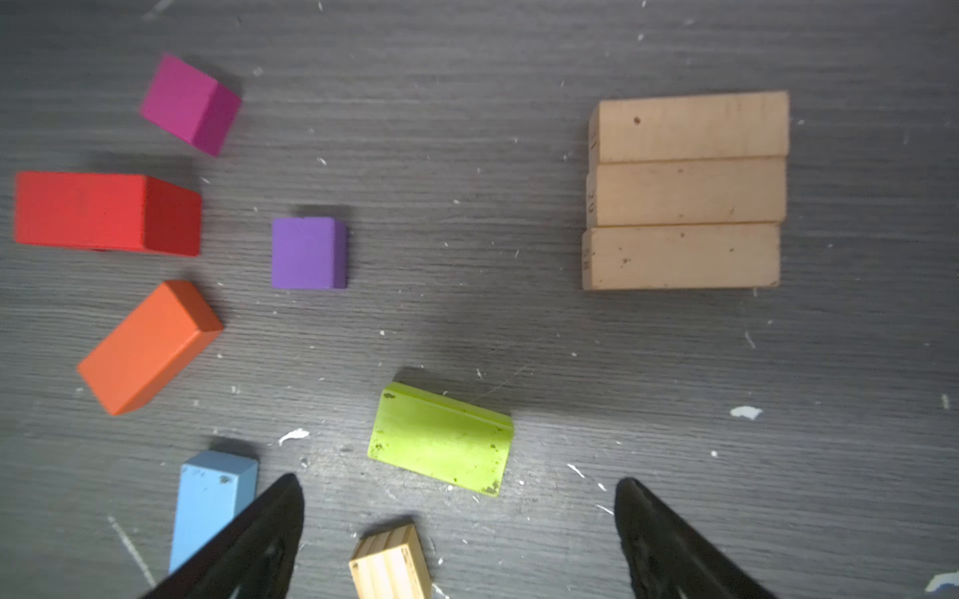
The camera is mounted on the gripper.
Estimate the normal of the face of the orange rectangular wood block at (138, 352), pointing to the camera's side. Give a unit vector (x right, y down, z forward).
[-0.01, 0.01, -1.00]
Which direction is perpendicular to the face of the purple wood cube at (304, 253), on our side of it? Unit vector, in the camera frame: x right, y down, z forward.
[0.00, 0.03, -1.00]
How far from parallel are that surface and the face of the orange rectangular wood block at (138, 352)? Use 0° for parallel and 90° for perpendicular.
1°
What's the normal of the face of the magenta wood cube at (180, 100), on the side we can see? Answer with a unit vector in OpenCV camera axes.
[-0.02, 0.00, -1.00]
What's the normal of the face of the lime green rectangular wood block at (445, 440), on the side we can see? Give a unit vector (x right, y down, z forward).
[-0.03, 0.02, -1.00]
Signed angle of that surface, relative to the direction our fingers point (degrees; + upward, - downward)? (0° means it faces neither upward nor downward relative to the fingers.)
26
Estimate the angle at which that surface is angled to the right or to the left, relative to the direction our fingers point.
6° left
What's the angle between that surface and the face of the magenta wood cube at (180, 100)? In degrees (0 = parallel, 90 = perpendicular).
1°
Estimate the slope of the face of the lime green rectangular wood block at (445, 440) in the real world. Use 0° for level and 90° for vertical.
1°
